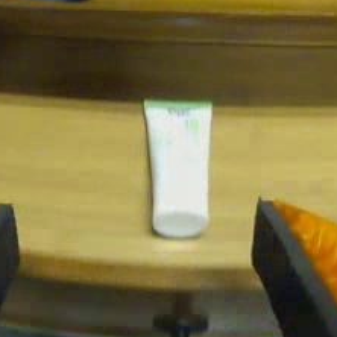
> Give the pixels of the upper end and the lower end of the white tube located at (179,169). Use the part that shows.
(179,100) and (178,237)
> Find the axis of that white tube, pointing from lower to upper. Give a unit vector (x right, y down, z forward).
x=0.02, y=-0.78, z=0.63
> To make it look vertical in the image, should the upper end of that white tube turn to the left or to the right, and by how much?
0 deg.
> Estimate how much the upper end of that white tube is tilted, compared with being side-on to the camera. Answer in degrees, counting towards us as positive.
-40
